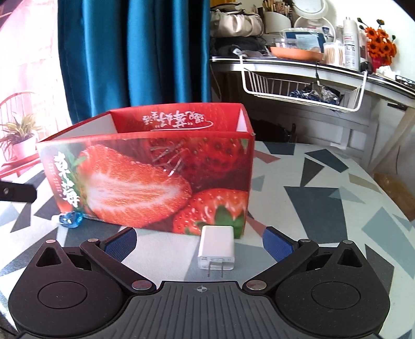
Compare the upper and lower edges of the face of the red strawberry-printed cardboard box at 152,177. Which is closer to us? upper
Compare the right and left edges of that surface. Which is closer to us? right
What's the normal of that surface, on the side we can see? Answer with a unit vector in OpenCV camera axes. (-0.13, 0.43, -0.89)
